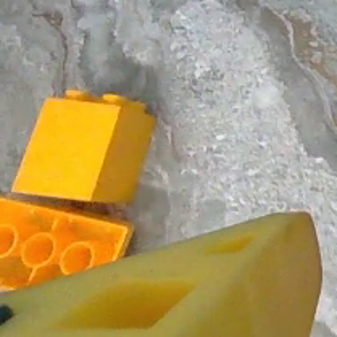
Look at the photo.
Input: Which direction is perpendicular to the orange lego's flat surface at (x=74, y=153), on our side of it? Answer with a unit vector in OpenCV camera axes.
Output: (-0.42, -0.11, -0.90)
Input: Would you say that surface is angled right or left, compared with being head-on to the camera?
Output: left
